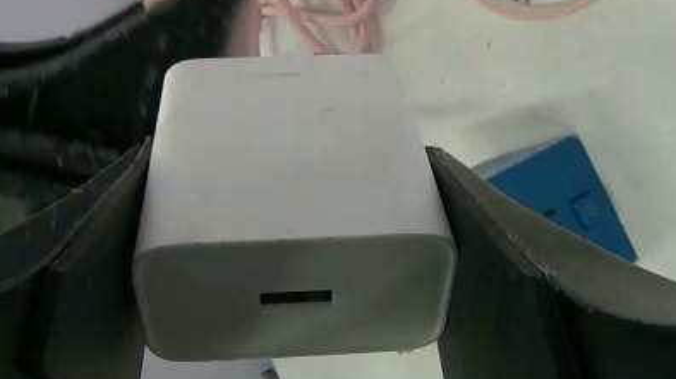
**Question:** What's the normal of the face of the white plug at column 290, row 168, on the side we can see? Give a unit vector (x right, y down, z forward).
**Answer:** (0.04, -0.77, -0.64)

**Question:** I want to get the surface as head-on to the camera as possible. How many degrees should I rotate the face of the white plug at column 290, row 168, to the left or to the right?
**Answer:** 0°

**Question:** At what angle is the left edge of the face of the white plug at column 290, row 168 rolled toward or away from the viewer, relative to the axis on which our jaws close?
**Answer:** 0°

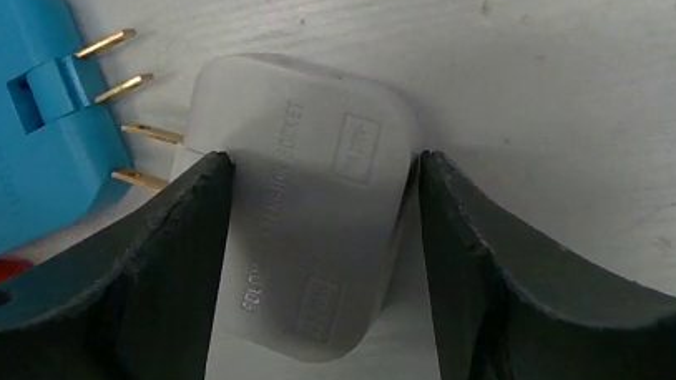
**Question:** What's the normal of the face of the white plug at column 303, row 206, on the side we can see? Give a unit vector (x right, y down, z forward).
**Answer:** (-0.25, 0.22, -0.94)

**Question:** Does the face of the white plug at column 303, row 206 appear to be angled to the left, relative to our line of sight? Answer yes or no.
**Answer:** Yes

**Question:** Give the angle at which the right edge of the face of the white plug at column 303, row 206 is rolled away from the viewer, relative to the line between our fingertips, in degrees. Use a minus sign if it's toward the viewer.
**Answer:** -13

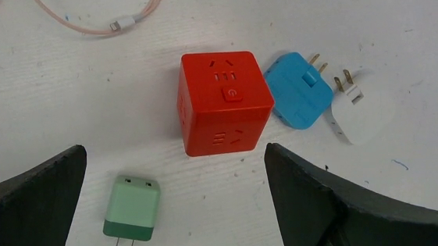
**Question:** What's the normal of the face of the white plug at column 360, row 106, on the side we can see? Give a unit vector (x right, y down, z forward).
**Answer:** (0.34, -0.02, -0.94)

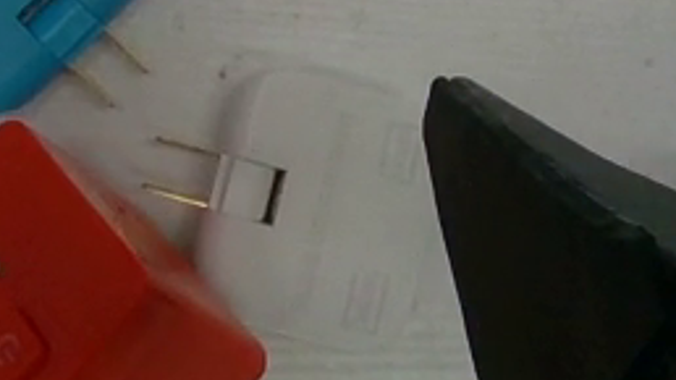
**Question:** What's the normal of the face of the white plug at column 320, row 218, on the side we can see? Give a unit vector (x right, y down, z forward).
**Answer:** (0.18, 0.08, -0.98)

